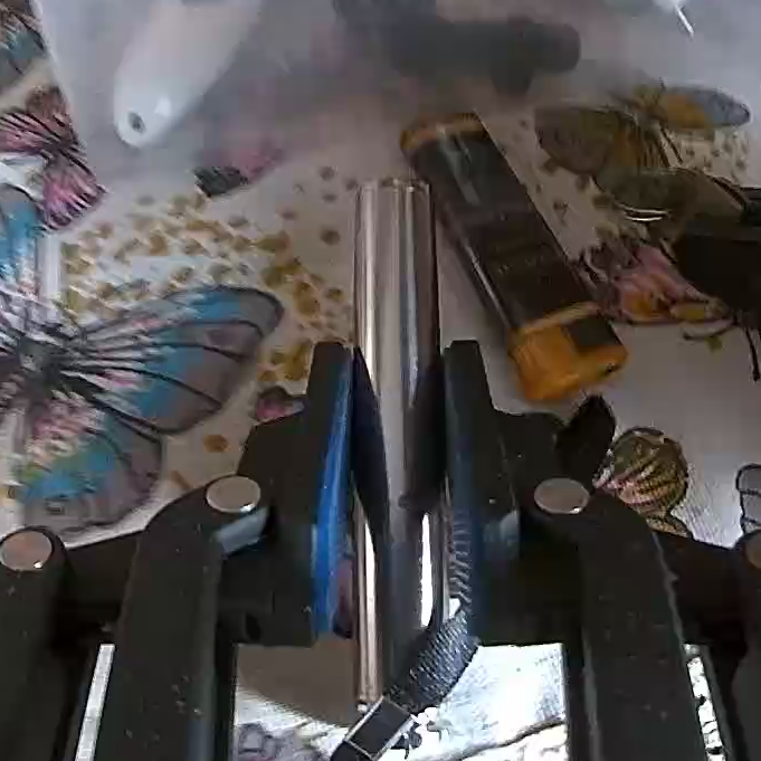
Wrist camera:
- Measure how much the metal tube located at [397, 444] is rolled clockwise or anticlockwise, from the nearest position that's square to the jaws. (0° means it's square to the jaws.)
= 0 degrees.
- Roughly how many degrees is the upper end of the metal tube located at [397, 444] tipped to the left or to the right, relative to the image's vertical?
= 0 degrees.
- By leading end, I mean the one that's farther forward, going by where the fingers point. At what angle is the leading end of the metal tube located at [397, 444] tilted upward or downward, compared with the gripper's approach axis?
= Upward by 47 degrees.
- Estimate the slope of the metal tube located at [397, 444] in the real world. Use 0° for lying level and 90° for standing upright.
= 14 degrees.
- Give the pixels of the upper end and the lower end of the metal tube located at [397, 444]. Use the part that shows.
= [398, 179] and [396, 705]
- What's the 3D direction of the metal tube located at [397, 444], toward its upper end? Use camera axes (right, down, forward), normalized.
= (0.01, -0.98, 0.20)
